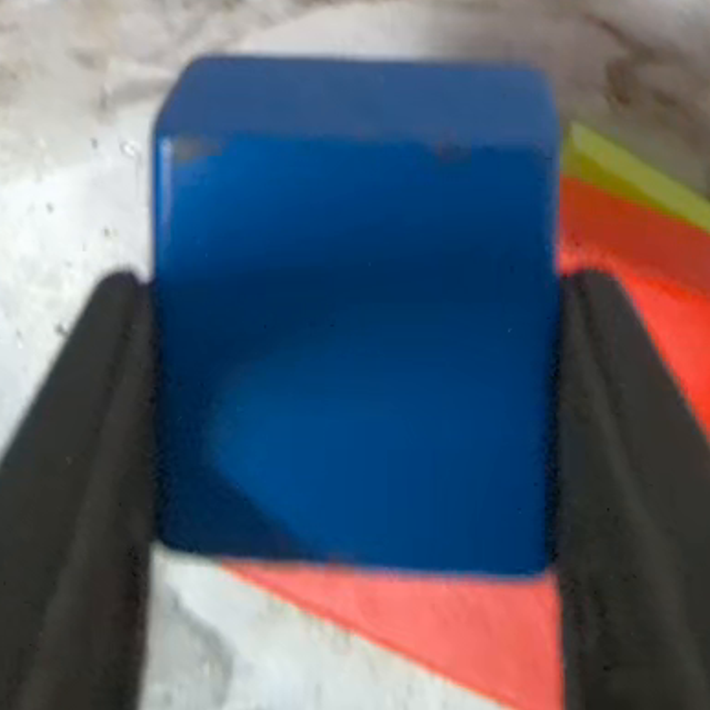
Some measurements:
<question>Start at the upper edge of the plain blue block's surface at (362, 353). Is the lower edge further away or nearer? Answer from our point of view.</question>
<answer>further away</answer>
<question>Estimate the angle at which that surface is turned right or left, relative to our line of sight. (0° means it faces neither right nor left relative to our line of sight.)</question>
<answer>left by 4°</answer>
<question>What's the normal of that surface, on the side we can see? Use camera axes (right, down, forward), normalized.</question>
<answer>[-0.07, 0.52, -0.85]</answer>
